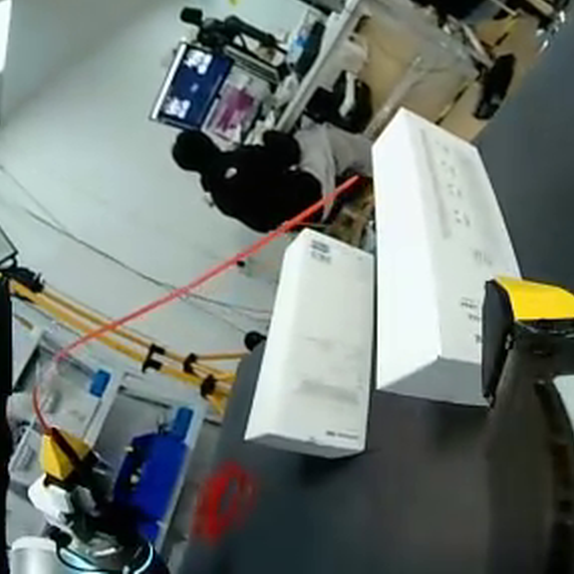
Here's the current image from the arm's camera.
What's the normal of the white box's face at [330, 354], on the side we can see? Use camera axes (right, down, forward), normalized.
(0.46, -0.44, -0.77)
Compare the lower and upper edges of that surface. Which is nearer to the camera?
lower
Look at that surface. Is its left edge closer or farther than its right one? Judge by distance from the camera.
closer
